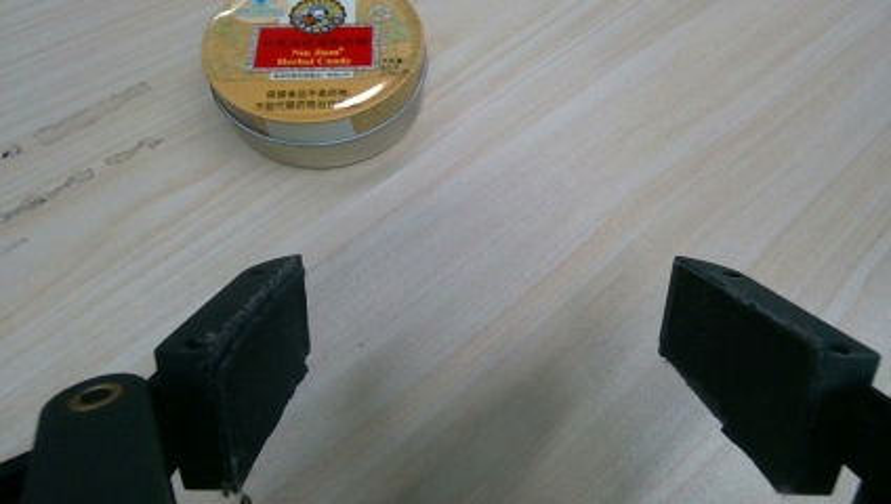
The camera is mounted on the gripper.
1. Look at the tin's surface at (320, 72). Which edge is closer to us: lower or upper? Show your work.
Normal (right, down, forward): (0.04, -0.42, -0.91)
Result: The lower edge.
